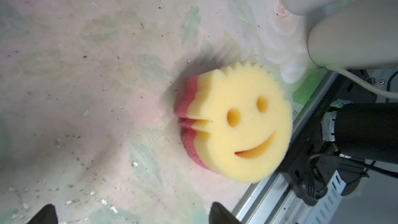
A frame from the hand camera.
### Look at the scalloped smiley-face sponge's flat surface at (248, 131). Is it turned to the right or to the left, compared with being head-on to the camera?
Right

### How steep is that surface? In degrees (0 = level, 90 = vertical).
1 degree

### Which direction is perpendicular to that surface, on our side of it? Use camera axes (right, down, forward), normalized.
(0.60, 0.02, -0.80)

